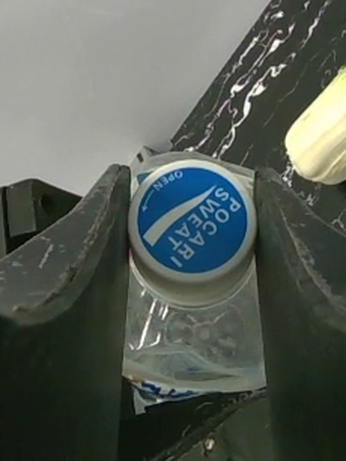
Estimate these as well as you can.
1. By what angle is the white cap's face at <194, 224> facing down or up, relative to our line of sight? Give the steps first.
Normal (right, down, forward): (0.01, -0.18, -0.98)
Result: 11° up
